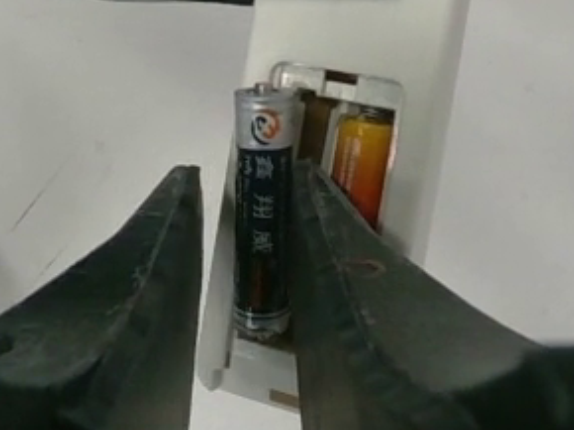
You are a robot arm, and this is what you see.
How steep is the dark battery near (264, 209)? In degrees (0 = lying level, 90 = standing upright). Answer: 25°
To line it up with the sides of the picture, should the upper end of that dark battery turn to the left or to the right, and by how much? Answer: turn it 4° to the left
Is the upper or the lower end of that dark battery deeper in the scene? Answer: the lower end
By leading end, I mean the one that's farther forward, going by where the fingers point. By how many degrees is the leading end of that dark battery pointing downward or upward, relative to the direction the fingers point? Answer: 44° upward
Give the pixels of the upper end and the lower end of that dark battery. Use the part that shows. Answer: (272, 84) and (256, 339)
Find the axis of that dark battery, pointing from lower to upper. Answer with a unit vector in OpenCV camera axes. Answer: x=0.06, y=-0.97, z=-0.23
